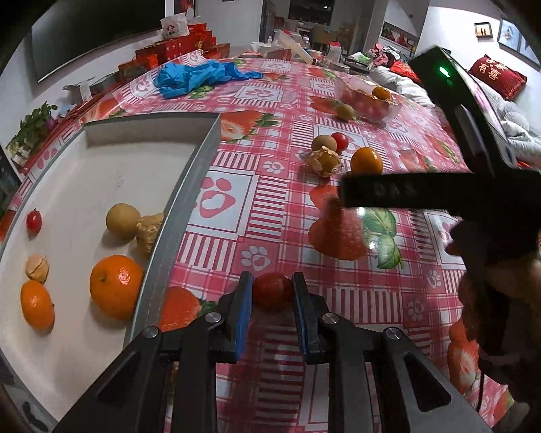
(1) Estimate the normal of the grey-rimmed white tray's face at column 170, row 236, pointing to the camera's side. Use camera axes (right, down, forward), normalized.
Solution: x=0.99, y=0.15, z=0.08
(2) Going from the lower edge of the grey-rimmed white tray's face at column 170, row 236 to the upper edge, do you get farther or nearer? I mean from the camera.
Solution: Nearer
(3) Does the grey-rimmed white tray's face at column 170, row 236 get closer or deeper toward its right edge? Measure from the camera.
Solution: Deeper
